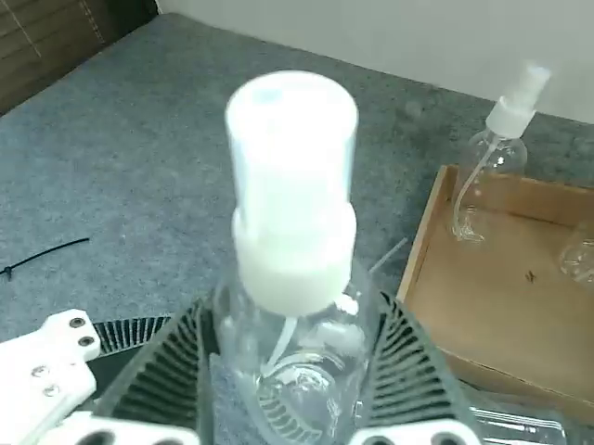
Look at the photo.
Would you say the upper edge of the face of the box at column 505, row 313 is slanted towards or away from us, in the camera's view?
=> away
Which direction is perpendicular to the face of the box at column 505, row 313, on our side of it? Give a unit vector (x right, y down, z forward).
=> [-0.15, -0.60, -0.79]
